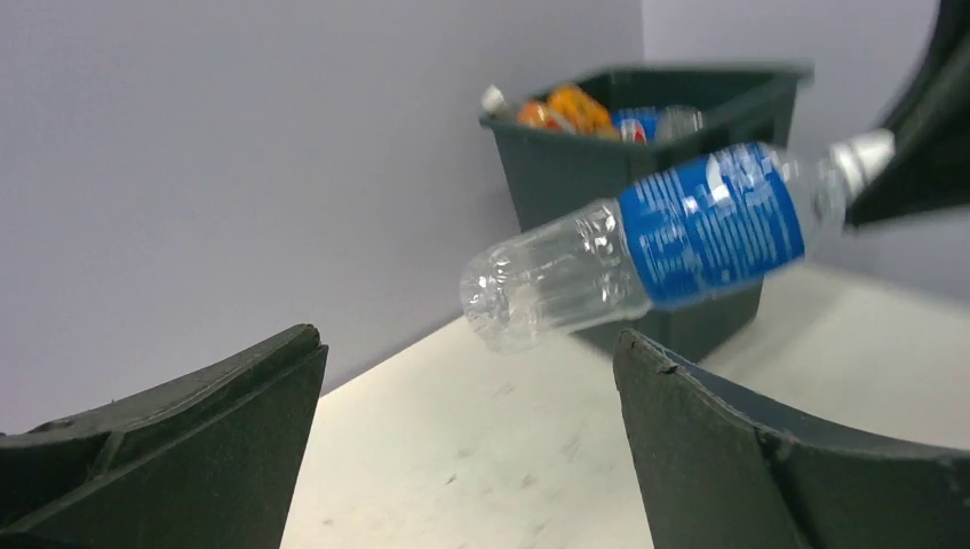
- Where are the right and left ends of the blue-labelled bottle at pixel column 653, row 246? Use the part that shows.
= column 903, row 162 and column 463, row 311
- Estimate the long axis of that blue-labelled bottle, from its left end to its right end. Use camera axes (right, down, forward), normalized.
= [0.87, -0.32, -0.38]
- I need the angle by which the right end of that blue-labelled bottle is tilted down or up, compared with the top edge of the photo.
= 19 degrees up
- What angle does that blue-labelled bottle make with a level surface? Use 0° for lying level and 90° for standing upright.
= 16 degrees
